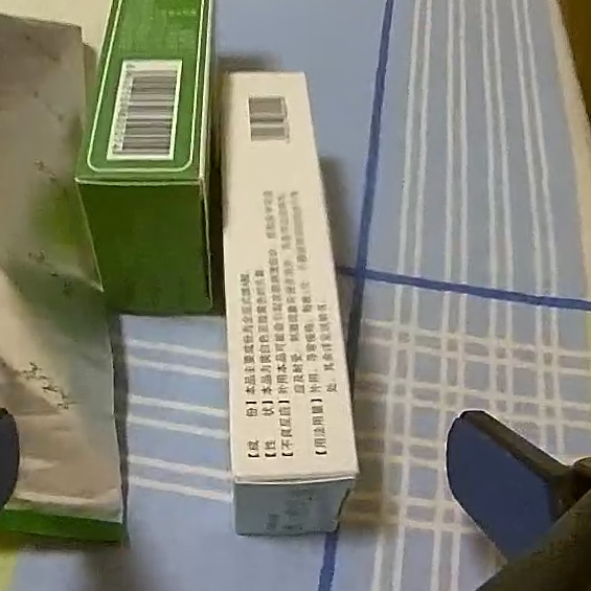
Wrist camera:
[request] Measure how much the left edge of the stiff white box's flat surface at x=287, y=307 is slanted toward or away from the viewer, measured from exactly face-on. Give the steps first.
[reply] Normal (right, down, forward): (0.04, -0.55, -0.84)
Result: toward the viewer by 2°
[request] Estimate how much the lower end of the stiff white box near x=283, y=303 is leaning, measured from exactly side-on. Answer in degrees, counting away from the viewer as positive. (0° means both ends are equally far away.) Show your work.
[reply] Ends: lower x=299, y=535; upper x=263, y=70
Axis, upper to lower (right, down, forward): (0.08, 0.84, -0.54)
Result: -36
